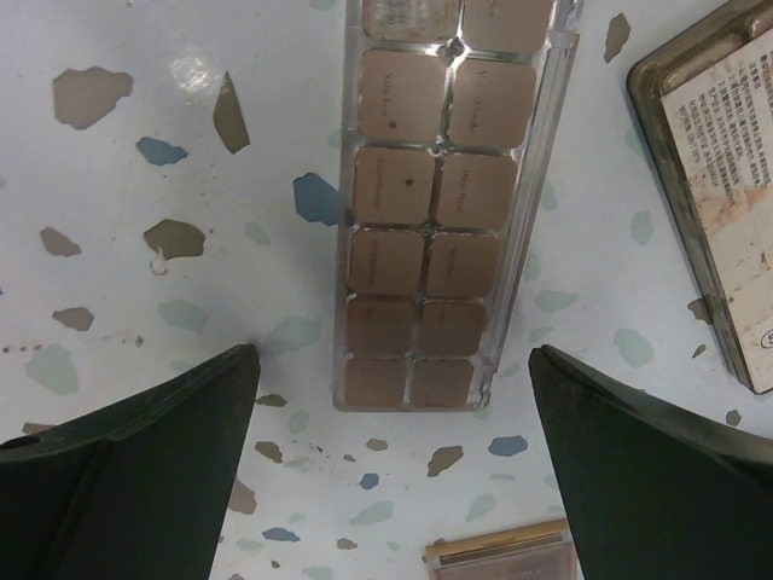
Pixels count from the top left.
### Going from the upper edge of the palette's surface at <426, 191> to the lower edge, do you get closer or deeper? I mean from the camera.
Deeper

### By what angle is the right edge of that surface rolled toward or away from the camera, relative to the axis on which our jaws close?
5° away

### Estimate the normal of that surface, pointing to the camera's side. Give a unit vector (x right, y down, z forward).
[0.06, 0.49, -0.87]

